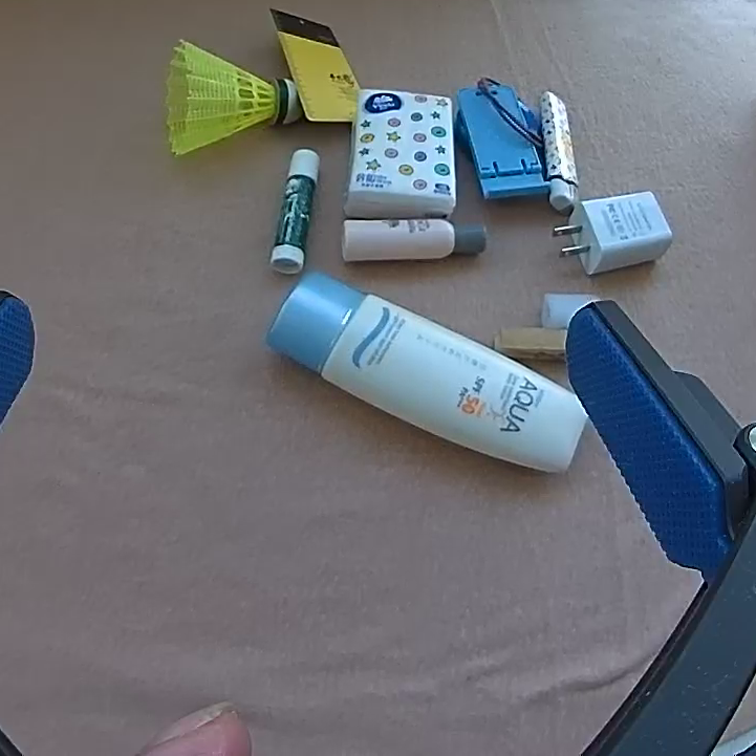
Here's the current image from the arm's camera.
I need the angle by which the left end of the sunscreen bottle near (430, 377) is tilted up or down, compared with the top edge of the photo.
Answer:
up by 26 degrees
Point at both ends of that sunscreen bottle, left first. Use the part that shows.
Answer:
(283, 301) and (580, 445)
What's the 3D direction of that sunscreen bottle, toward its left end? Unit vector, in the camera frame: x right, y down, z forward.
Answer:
[-0.88, -0.47, 0.04]
